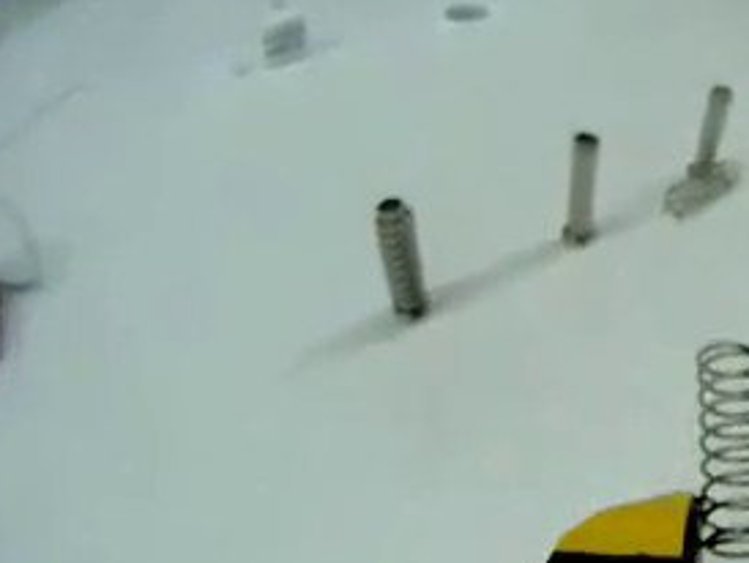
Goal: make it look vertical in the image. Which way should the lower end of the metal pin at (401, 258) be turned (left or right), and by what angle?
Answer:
Turn it left by 11 degrees
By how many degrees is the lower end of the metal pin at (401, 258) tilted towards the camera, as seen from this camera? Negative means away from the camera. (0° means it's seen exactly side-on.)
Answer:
-43
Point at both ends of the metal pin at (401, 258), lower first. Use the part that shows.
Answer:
(414, 319) and (390, 197)
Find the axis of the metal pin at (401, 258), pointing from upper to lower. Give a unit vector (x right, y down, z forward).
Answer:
x=0.18, y=0.70, z=0.69
